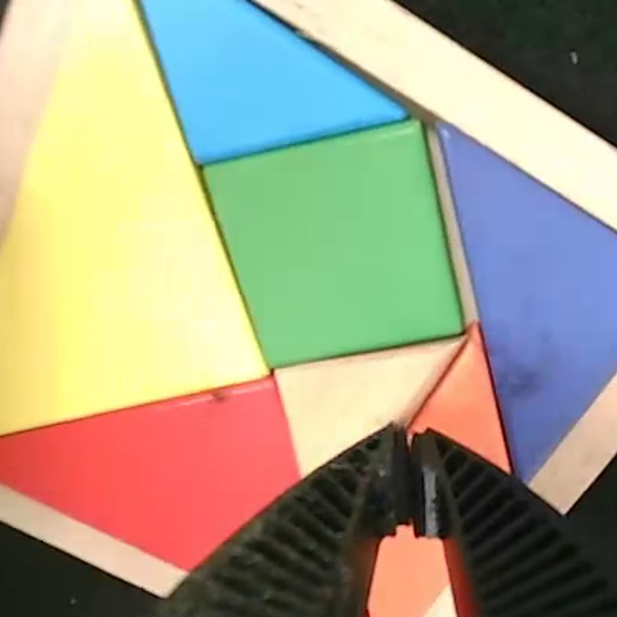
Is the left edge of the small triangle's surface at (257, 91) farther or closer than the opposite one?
farther
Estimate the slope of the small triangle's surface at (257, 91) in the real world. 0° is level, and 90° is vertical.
2 deg
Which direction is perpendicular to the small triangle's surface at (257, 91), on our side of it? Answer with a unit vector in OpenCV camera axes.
(-0.22, 0.29, -0.93)
